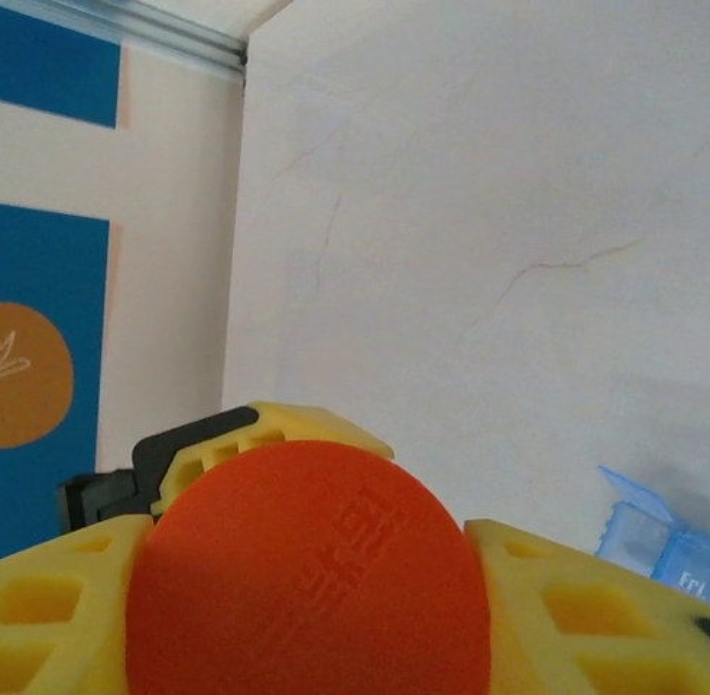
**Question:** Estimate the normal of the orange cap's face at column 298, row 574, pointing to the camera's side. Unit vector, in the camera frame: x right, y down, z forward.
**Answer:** x=0.08, y=-0.49, z=-0.87

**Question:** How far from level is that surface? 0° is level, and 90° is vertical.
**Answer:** 59 degrees.

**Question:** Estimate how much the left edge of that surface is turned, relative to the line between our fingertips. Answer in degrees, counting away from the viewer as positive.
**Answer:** -1

